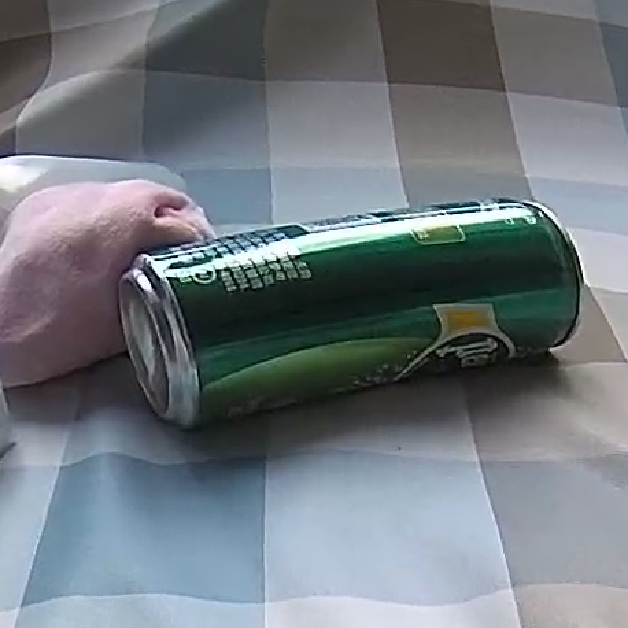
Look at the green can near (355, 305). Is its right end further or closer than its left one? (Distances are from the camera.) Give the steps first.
Ends: right (582, 272); left (129, 354)
Axis, left to right (right, down, forward): [0.90, -0.21, 0.39]
Result: further
